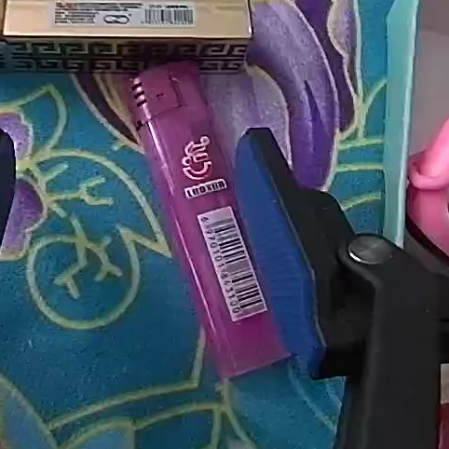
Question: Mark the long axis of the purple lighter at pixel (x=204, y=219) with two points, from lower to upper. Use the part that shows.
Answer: (x=253, y=370) and (x=153, y=68)

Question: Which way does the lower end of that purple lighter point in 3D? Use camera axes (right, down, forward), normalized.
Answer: [0.32, 0.93, -0.19]

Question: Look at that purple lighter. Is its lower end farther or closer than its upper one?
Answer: closer

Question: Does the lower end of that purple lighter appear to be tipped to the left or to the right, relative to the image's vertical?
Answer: to the right

